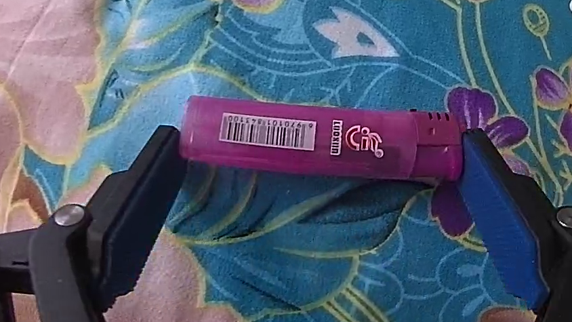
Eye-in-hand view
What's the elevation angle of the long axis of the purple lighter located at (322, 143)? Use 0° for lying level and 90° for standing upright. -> 2 deg
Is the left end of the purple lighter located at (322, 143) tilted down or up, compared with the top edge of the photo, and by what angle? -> up by 5 deg
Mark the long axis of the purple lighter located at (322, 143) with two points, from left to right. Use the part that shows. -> (181, 125) and (464, 150)
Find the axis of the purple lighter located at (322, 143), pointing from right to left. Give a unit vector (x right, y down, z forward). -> (-0.99, -0.10, 0.01)
